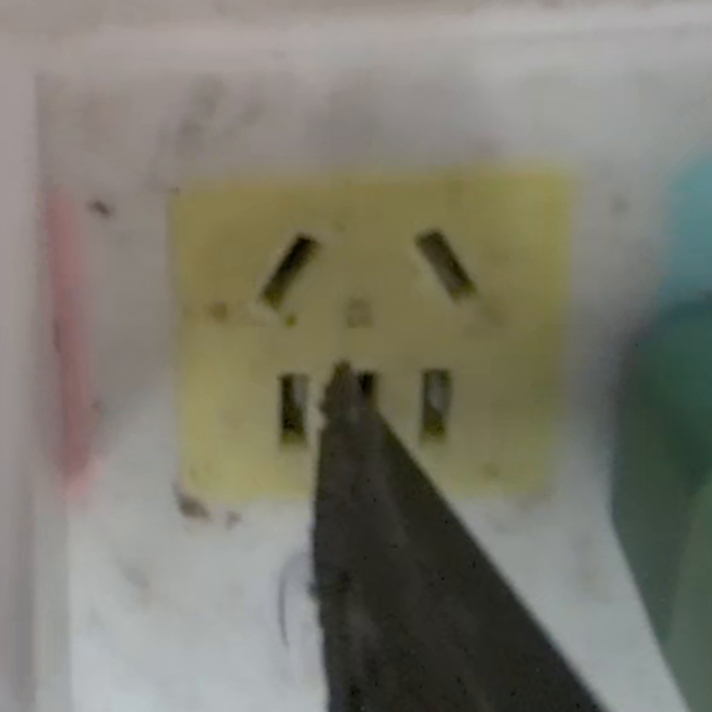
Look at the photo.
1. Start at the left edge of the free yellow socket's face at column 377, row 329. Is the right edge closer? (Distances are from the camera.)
no
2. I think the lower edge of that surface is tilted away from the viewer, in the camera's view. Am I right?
yes
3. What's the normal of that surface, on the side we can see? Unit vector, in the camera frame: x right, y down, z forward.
[0.18, 0.66, -0.73]
